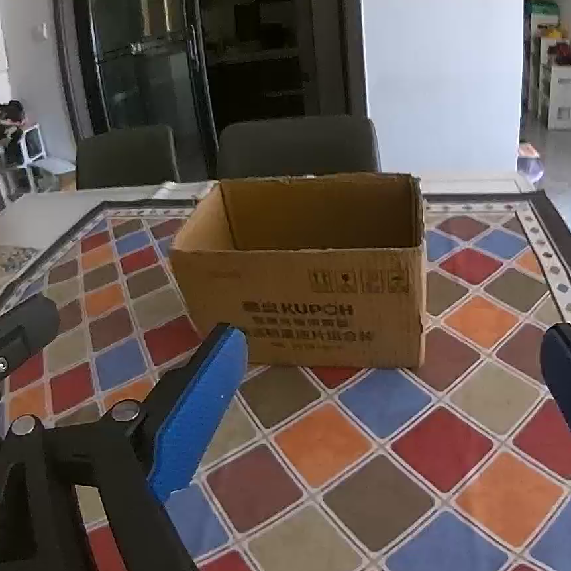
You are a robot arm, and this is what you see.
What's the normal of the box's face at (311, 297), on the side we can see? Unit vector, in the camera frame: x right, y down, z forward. [-0.23, 0.64, -0.73]
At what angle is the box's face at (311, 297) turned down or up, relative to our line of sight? down by 43°
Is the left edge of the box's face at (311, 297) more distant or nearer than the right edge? more distant
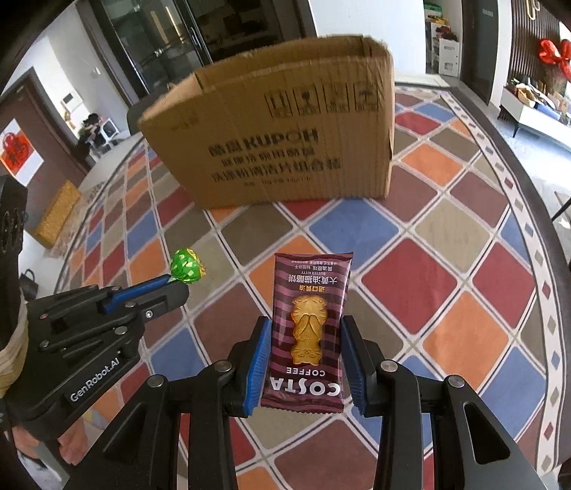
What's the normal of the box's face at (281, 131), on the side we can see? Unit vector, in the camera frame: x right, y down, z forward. [-0.14, 0.87, -0.48]
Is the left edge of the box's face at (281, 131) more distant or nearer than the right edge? more distant
